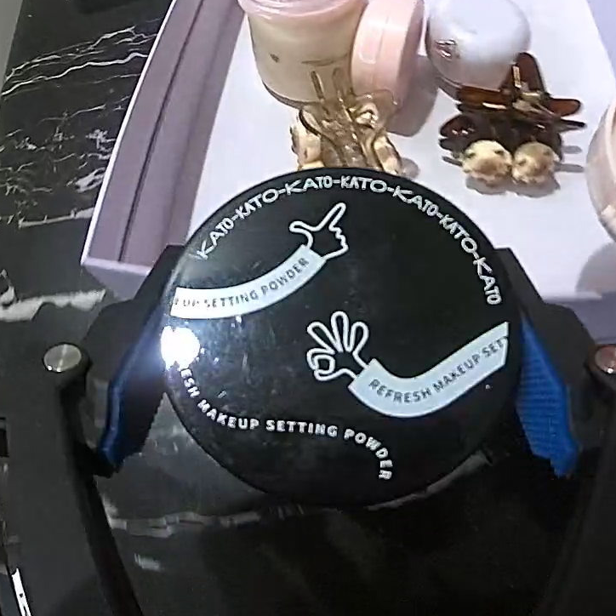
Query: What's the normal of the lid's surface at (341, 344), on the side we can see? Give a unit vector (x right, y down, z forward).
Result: [-0.04, -0.28, -0.96]
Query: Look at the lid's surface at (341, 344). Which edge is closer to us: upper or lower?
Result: lower
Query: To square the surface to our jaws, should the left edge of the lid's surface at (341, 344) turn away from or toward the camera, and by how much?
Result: 0°
